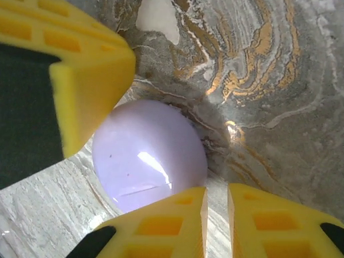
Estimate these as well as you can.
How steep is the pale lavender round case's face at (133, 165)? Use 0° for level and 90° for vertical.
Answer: 3 degrees
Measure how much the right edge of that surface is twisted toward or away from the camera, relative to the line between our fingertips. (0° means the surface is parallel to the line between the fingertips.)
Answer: 27 degrees toward
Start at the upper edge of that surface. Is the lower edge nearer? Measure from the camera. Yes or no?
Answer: No
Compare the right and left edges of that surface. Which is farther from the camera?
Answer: Left
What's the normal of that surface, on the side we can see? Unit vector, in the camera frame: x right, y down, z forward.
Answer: x=-0.58, y=0.32, z=-0.75
